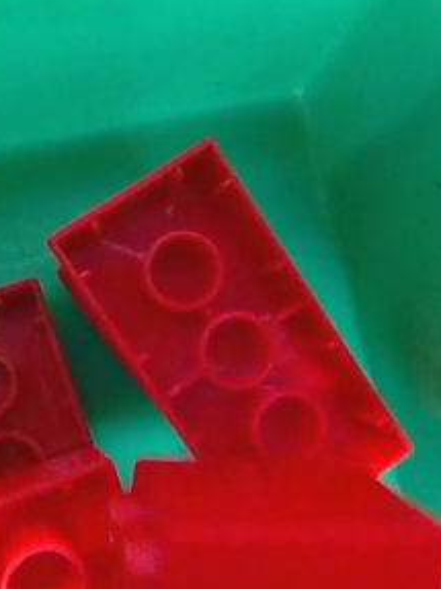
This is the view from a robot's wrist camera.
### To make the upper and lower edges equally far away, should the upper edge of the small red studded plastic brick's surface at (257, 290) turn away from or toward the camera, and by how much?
turn it 8 degrees toward the camera

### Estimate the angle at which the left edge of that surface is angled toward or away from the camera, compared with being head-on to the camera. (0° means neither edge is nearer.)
14 degrees toward the camera

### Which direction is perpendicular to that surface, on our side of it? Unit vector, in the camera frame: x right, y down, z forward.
x=0.19, y=-0.12, z=-0.97

